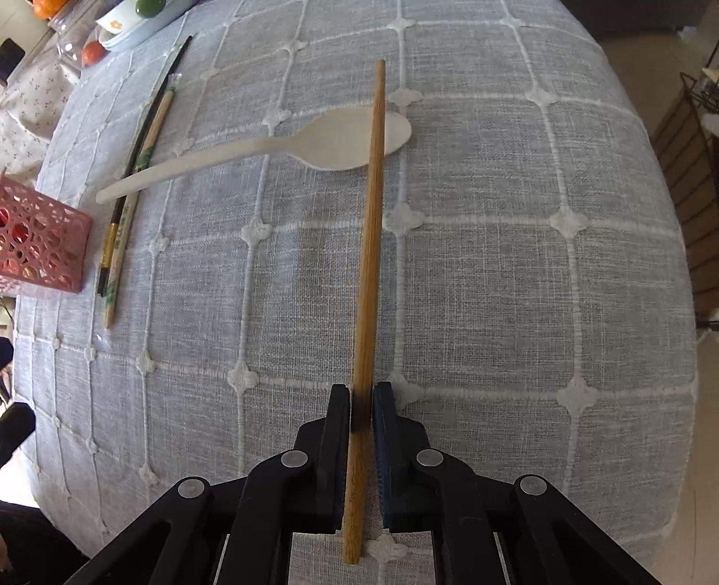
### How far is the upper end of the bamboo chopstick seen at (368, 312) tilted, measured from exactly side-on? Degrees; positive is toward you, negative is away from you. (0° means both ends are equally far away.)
-12

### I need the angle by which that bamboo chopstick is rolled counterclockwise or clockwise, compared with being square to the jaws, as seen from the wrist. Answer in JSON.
{"direction": "CW", "degrees": 4}

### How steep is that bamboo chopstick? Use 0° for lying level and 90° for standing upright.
0 degrees

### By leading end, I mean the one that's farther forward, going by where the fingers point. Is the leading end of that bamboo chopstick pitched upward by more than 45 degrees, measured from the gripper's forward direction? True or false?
true

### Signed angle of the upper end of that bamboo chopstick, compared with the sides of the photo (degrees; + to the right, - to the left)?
3

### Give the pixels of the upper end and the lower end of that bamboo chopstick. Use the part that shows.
(381, 60) and (351, 563)

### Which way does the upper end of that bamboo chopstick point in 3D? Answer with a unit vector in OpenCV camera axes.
x=0.06, y=-0.98, z=0.17

